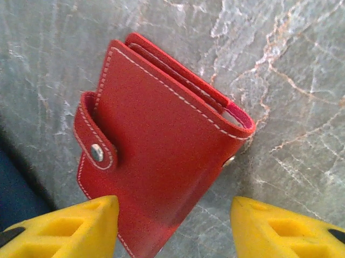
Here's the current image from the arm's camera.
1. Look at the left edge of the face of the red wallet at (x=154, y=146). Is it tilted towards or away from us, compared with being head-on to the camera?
Away from us.
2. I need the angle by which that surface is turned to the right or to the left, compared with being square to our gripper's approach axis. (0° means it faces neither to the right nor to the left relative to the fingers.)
34 degrees to the left.
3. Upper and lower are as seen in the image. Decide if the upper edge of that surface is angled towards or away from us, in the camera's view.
Towards us.
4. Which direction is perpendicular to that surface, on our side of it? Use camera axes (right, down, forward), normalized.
[-0.56, 0.24, -0.79]
